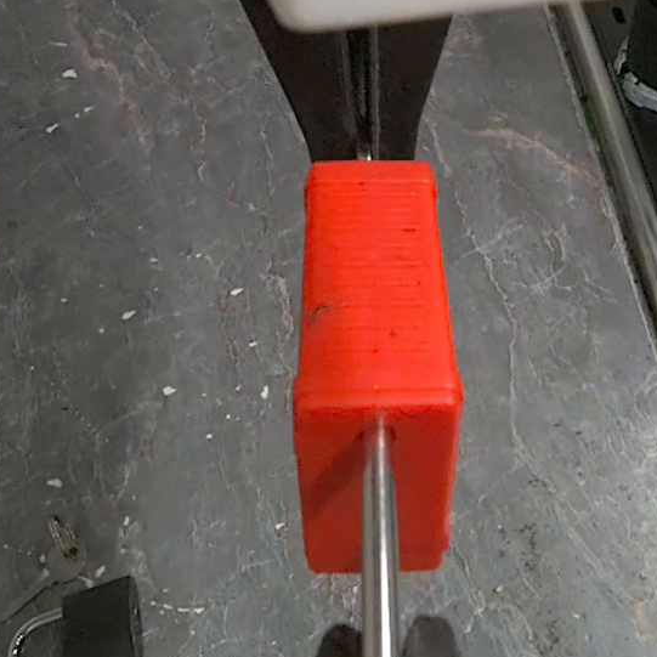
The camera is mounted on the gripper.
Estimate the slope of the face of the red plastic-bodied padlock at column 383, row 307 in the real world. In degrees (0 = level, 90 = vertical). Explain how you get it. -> Normal (right, down, forward): (-0.07, -0.71, -0.70)
Up: (-0.13, -0.53, -0.84)
Result: 14 degrees
